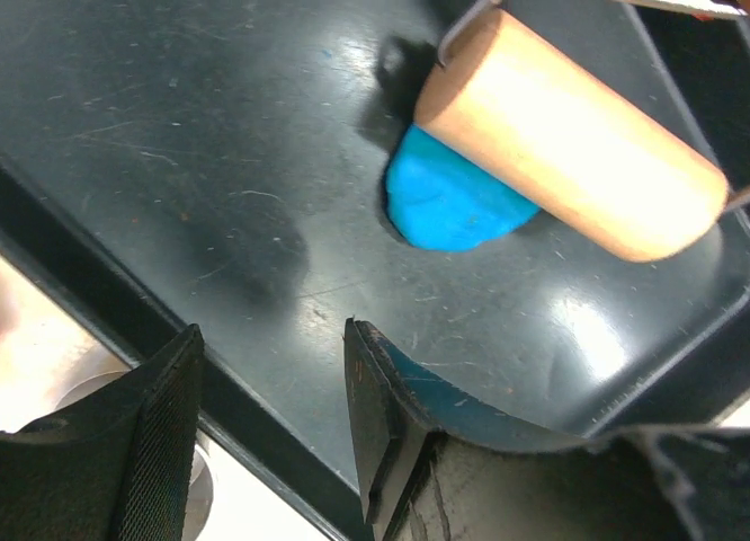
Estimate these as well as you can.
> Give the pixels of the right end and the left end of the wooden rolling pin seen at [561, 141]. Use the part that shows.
[697, 239] and [442, 56]
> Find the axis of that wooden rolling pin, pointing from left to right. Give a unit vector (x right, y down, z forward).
x=0.81, y=0.48, z=0.34
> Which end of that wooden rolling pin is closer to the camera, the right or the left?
Left
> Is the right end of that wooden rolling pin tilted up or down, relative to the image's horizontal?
Down
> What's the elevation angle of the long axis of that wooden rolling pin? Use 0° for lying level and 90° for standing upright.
4°
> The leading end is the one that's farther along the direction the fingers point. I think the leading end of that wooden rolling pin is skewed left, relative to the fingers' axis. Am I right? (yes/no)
Yes
